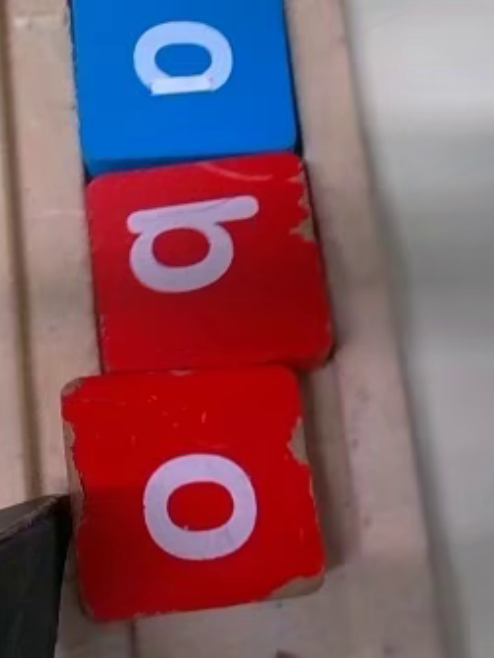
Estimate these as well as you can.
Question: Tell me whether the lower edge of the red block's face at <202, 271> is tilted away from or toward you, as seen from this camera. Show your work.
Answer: Normal (right, down, forward): (-0.01, -0.38, -0.92)
Result: Toward

